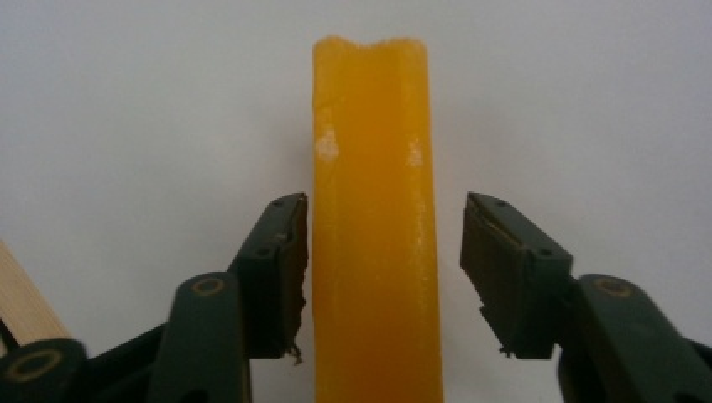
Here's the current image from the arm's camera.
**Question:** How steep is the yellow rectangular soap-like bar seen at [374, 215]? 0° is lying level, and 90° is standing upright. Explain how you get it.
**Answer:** Ends: upper [365, 35]; lower [383, 402]
Axis, lower to upper (right, down, forward): x=-0.04, y=-0.99, z=0.14
Up: x=-0.01, y=-0.12, z=-0.99
Result: 1°

